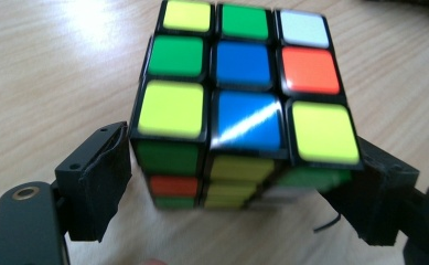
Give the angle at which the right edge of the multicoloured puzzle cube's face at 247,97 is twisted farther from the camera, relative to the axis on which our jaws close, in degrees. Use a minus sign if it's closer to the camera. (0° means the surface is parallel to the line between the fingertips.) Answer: 5
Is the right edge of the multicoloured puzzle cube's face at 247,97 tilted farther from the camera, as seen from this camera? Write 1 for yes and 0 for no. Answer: 1
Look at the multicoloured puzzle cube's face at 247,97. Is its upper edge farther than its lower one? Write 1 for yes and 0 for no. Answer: 1
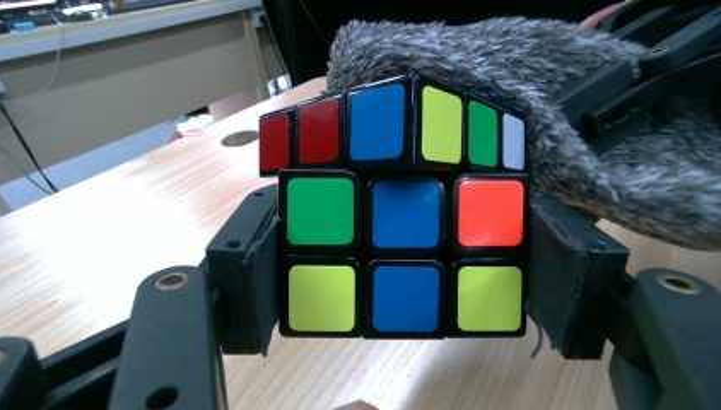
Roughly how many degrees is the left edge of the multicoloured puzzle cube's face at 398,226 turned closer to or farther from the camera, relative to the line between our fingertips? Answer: 2 deg farther from the camera
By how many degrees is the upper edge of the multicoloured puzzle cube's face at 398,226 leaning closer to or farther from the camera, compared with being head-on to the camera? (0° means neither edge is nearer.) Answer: 3 deg closer to the camera
